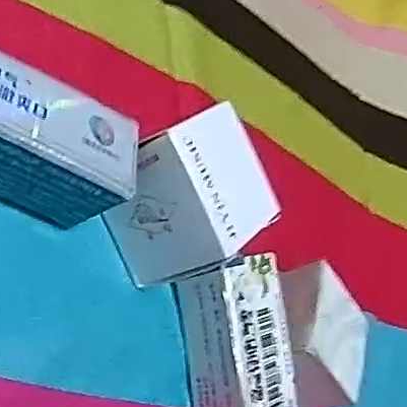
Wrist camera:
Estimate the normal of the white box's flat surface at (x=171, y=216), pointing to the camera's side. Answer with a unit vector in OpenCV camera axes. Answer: (-0.48, 0.34, -0.81)
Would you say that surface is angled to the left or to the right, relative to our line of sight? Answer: To the left
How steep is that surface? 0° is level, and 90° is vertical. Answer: 90 degrees
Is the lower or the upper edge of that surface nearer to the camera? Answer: The upper edge
